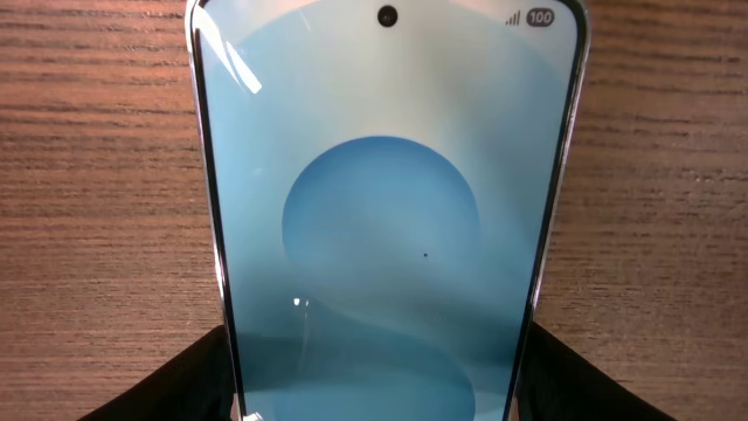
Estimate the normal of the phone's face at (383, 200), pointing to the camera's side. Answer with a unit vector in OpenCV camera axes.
(0.03, 0.29, -0.96)
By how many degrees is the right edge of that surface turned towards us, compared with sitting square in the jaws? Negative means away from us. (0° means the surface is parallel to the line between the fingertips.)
-2
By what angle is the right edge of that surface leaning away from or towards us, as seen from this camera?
away by 3°
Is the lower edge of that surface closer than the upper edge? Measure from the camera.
no
